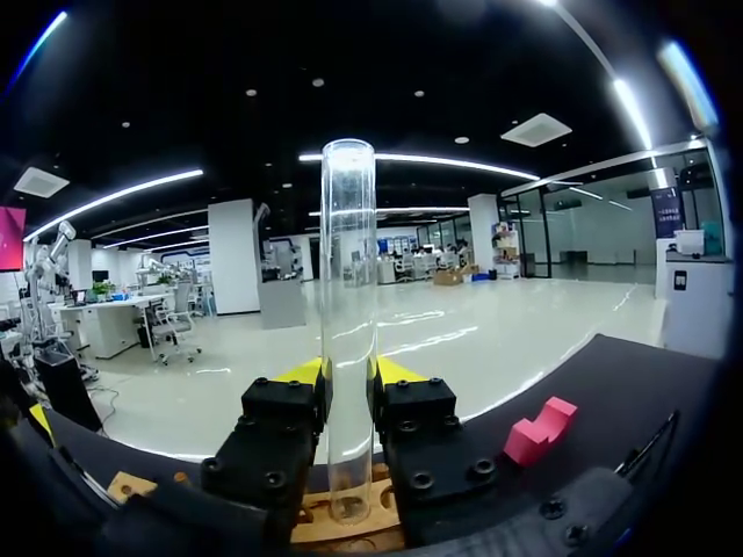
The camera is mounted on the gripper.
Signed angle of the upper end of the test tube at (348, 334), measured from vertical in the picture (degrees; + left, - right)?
0
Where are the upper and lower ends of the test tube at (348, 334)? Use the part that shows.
(351, 139) and (349, 523)
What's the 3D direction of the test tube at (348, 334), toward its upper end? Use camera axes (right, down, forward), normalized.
[0.01, -1.00, 0.03]
